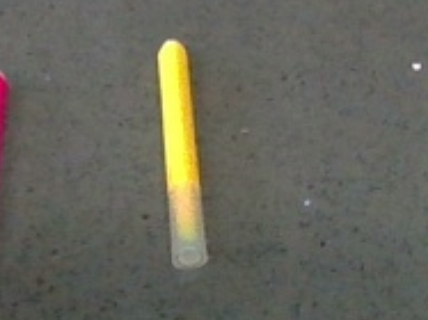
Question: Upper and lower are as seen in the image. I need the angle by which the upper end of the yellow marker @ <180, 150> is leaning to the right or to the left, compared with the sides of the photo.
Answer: 5 degrees left.

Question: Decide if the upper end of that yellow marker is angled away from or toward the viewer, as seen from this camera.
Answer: Away.

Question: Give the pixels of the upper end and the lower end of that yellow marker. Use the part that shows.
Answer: <171, 40> and <190, 268>

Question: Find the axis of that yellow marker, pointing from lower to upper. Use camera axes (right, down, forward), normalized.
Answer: x=-0.10, y=-0.83, z=0.55

